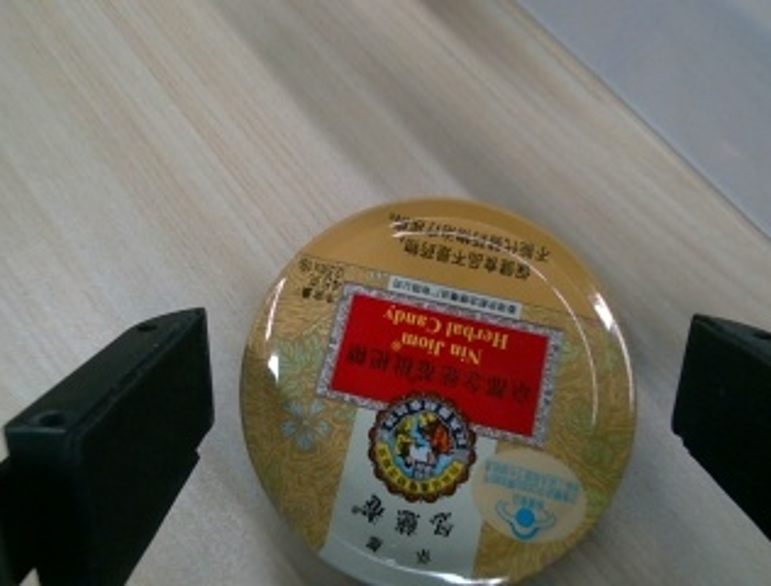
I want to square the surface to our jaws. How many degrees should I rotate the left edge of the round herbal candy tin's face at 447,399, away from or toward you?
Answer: Turn it toward me by 1 deg
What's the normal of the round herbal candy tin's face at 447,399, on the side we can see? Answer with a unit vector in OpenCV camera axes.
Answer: (-0.02, -0.24, -0.97)
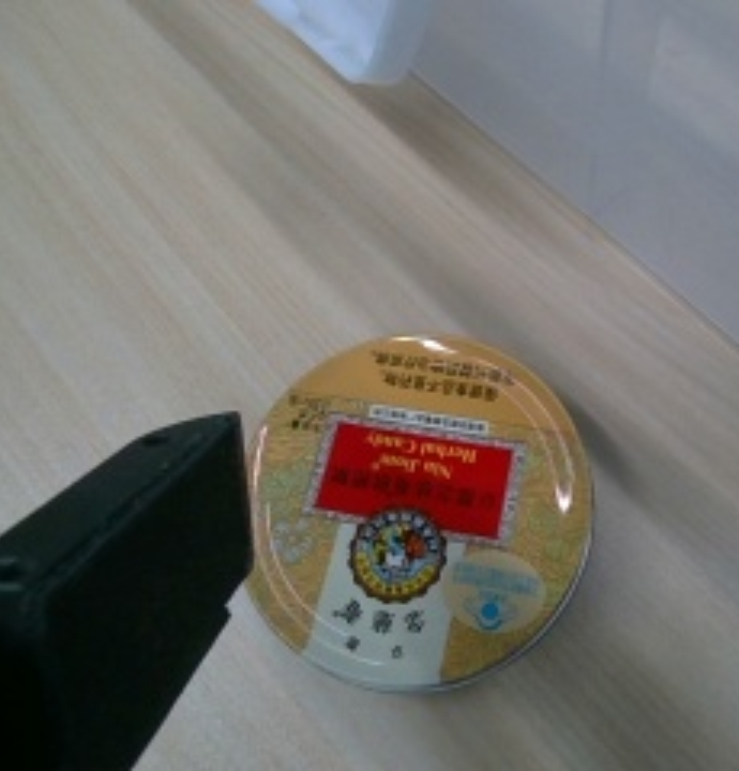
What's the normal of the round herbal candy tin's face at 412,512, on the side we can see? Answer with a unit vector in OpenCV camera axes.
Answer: (-0.21, -0.38, -0.90)
